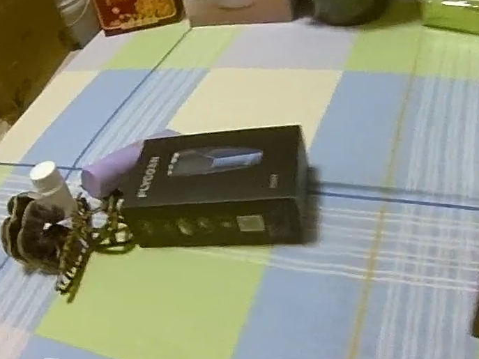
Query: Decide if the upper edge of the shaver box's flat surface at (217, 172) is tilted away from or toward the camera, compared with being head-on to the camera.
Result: away from the camera
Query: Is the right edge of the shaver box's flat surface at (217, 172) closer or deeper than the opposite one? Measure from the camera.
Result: closer
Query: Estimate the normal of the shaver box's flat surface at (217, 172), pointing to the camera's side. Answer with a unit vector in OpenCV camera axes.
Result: x=-0.20, y=-0.72, z=-0.66
